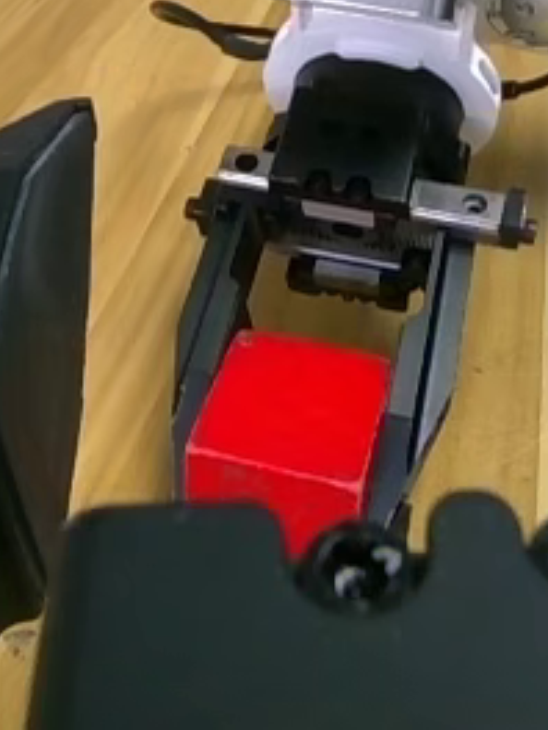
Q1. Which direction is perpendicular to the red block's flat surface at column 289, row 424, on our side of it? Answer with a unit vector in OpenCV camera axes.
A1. x=0.00, y=-0.72, z=-0.70

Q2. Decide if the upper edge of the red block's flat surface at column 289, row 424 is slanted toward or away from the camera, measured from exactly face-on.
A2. away from the camera

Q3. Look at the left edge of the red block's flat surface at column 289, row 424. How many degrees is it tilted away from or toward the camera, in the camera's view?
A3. 1 degree toward the camera

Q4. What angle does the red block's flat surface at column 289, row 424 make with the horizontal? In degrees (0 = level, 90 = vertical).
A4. 2 degrees

